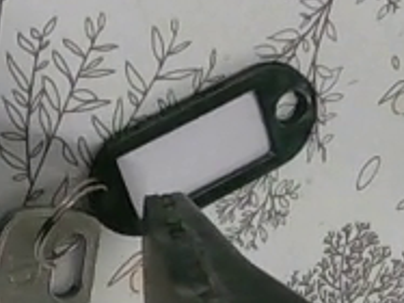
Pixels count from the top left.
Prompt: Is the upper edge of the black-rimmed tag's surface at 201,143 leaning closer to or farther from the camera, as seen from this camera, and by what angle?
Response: Closer by 26 degrees

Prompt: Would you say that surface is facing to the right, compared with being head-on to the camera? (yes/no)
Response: Yes

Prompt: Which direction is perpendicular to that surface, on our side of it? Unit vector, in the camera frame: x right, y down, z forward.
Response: [0.44, 0.40, -0.81]

